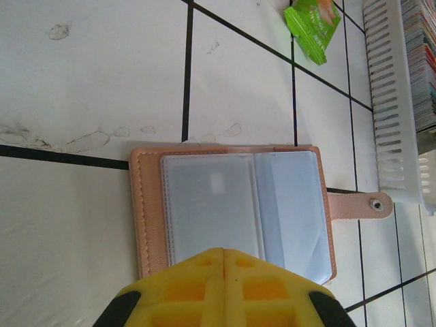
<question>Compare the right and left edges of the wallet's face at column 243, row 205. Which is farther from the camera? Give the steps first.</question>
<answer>Normal (right, down, forward): (0.63, -0.12, -0.77)
Result: The right edge</answer>
